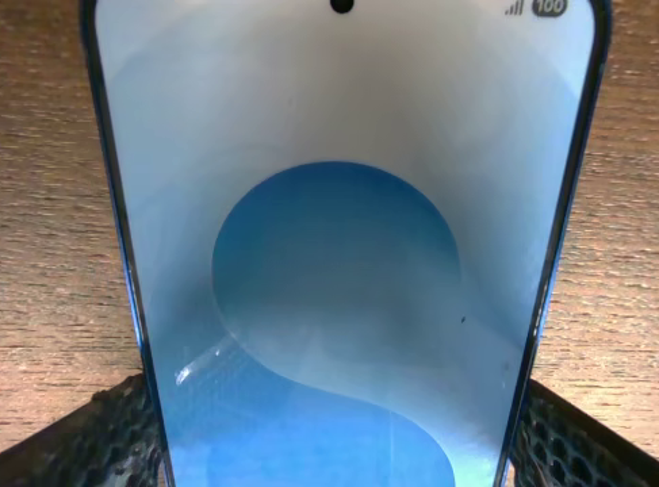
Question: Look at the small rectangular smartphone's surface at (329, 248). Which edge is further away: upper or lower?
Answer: lower

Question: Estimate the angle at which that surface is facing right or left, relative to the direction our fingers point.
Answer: right by 2°

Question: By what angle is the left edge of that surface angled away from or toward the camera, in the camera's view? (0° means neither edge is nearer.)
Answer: 0°

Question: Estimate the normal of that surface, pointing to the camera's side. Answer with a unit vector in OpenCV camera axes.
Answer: [-0.01, 0.33, -0.94]

